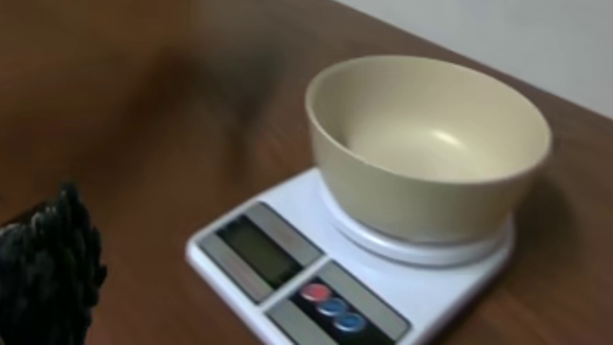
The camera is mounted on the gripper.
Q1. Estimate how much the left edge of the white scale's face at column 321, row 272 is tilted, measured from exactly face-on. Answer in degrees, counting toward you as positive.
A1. 0

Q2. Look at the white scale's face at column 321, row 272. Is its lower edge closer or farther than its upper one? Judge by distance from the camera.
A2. closer

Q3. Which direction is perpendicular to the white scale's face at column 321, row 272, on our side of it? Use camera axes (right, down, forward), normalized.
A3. x=-0.01, y=-0.76, z=-0.64

